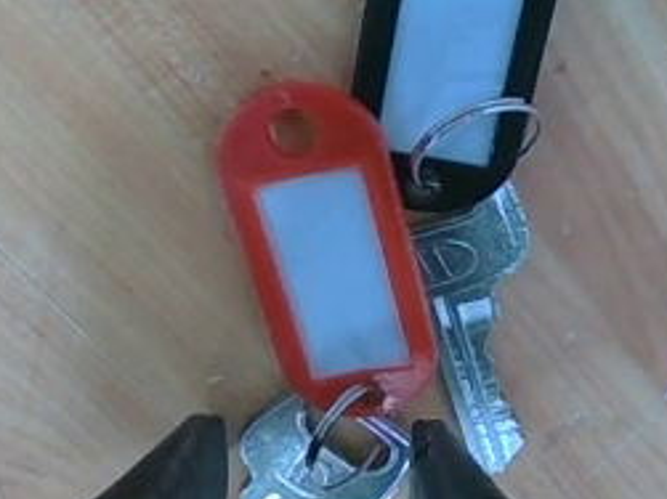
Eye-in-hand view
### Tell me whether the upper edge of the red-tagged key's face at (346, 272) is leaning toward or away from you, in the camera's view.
toward me

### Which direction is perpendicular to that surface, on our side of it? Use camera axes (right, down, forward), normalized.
[0.02, 0.44, -0.90]

